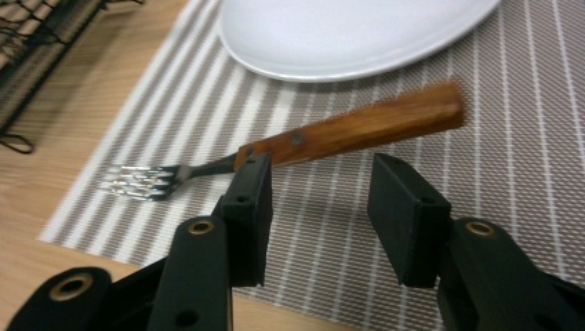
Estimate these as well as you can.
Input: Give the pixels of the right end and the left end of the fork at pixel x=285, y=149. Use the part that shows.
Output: x=462, y=104 and x=107, y=194
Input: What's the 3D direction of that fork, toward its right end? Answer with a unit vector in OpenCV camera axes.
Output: x=0.83, y=-0.18, z=-0.53
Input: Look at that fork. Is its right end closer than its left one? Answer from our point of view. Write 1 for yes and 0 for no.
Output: 1
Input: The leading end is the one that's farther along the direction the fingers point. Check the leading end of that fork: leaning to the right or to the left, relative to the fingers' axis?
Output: Left
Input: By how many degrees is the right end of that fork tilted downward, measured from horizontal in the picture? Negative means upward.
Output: -14
